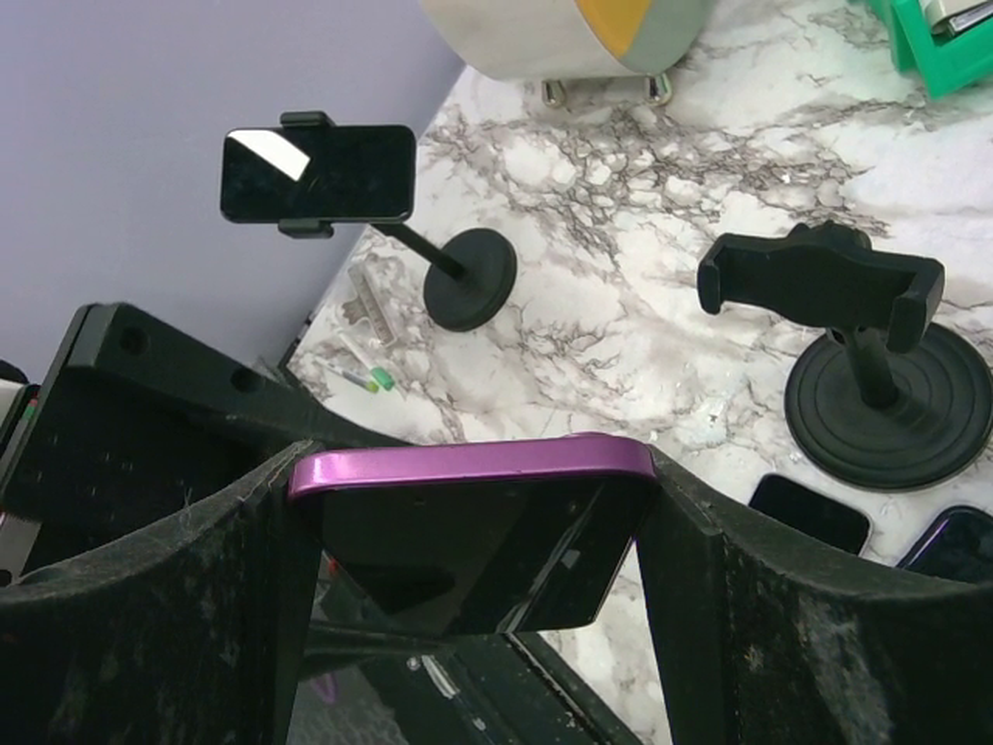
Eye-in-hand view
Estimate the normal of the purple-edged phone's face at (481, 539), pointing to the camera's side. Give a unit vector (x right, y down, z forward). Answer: (0.05, 0.78, -0.63)
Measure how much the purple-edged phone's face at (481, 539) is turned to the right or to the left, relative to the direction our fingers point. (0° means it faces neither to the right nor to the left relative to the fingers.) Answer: 3 degrees right
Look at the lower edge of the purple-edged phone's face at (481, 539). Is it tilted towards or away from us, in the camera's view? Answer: away
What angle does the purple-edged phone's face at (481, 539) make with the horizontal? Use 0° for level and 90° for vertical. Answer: 79 degrees
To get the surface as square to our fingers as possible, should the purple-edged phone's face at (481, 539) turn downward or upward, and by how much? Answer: turn it 2 degrees up
